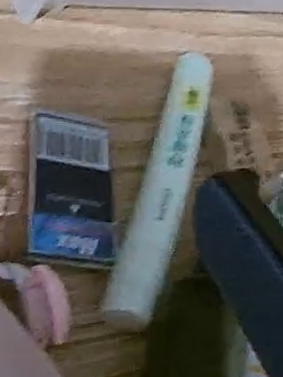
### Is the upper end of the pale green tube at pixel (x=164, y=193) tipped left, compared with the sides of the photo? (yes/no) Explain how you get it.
Ends: upper (x=199, y=54); lower (x=119, y=328)
Result: no

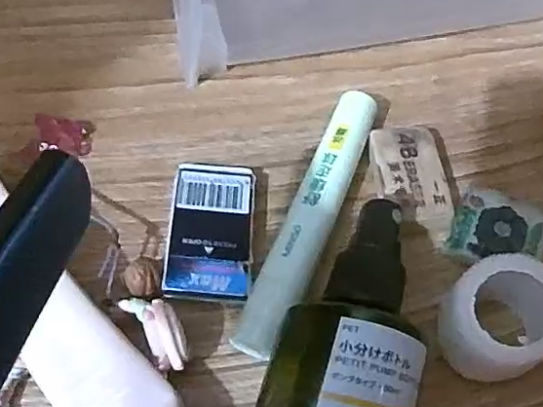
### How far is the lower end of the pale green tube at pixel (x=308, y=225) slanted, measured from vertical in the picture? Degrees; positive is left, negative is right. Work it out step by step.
Ends: lower (x=250, y=356); upper (x=363, y=92)
Result: 23

